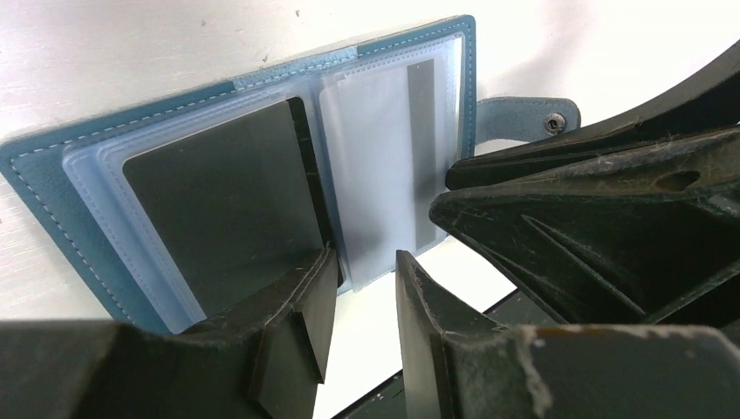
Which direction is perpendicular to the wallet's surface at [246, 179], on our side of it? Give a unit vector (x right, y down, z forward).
x=0.54, y=0.37, z=-0.76
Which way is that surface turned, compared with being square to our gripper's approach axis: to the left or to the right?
Right.
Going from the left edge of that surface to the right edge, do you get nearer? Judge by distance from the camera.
No.
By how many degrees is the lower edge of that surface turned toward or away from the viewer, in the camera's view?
Away by 18°.
